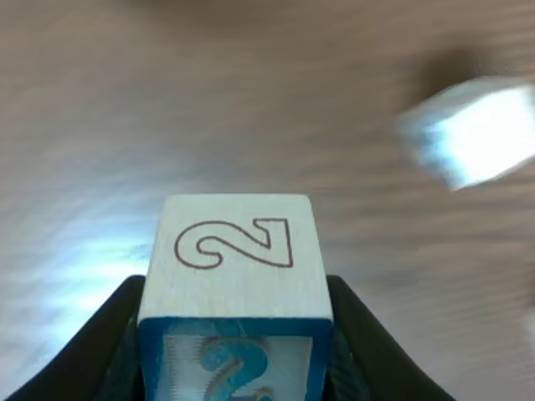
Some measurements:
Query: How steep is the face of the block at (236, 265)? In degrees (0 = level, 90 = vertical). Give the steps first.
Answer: Normal (right, down, forward): [0.01, -0.80, -0.60]
Up: [0.17, 0.28, -0.94]
Result: 70 deg
